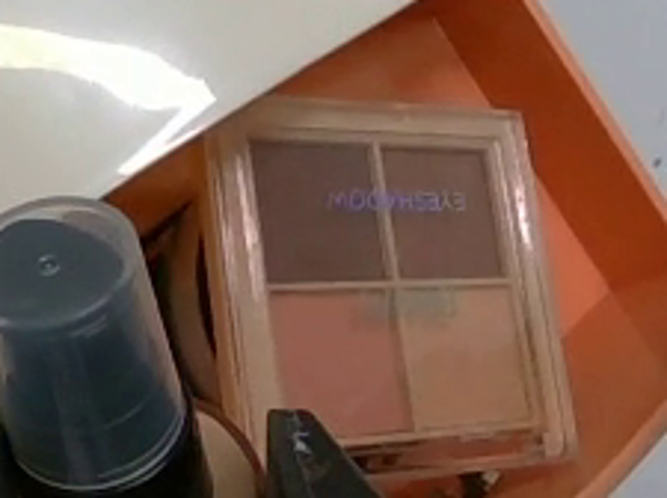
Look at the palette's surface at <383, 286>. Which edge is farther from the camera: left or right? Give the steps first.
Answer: Normal (right, down, forward): [0.50, -0.24, -0.83]
Result: Right
